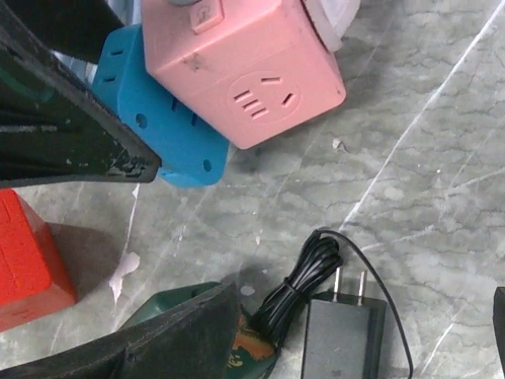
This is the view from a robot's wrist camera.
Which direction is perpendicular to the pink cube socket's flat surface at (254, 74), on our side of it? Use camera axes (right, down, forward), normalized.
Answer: [0.09, 0.81, -0.58]
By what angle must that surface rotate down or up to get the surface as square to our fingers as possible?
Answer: turn it 14 deg up
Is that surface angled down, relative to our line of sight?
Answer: yes
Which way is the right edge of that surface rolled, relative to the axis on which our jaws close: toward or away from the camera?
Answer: away
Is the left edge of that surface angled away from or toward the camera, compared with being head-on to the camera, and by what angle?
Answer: 5 deg toward
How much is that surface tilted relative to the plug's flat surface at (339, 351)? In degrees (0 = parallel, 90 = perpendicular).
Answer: 67 deg
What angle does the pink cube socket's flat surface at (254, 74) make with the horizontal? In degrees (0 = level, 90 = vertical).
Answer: 67 deg
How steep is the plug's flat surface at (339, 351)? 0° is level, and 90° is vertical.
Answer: 0 deg
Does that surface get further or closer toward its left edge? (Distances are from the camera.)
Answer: further
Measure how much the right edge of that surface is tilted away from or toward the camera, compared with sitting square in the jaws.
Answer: 12 deg toward
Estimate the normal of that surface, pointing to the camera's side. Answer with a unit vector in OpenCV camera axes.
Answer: [-0.48, -0.08, -0.87]
